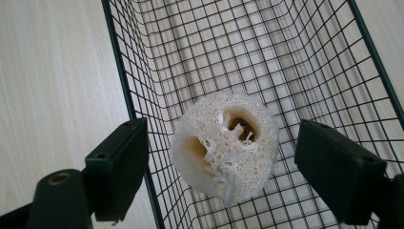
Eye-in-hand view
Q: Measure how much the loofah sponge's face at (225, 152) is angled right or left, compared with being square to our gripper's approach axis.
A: 14 degrees left.
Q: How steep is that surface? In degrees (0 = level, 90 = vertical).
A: 12 degrees.
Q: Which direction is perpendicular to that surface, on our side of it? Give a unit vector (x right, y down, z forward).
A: (-0.19, -0.29, -0.94)
